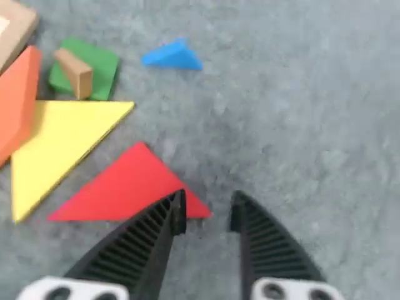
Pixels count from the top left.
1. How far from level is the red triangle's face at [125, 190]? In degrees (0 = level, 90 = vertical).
2°
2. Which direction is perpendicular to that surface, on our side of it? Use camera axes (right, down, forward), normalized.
(0.36, -0.25, -0.90)
